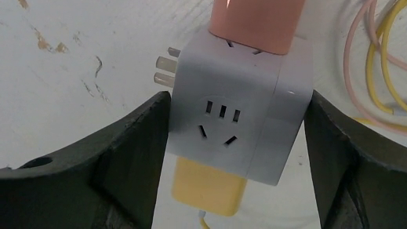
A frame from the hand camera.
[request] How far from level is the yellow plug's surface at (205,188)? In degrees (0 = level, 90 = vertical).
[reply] 3 degrees
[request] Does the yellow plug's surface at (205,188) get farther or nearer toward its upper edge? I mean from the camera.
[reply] Nearer
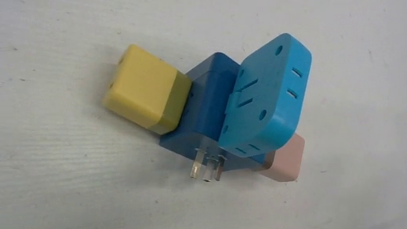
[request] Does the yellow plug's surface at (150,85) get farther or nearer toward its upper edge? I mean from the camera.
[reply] Farther
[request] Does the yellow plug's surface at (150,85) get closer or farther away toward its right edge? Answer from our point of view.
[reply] Farther away
